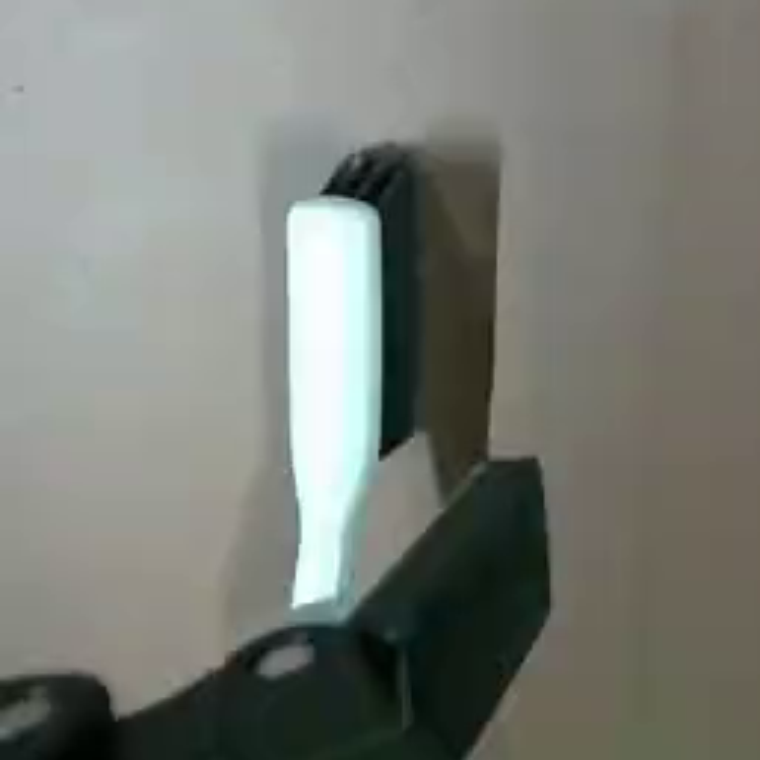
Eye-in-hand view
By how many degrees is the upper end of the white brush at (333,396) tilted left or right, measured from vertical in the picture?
Right by 1 deg
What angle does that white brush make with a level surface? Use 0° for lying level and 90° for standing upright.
3 deg
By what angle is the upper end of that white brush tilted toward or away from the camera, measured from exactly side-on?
Toward the camera by 24 deg
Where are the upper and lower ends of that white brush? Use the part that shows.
(335,196) and (331,613)
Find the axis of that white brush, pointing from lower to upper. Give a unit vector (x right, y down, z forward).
x=-0.04, y=-0.92, z=-0.40
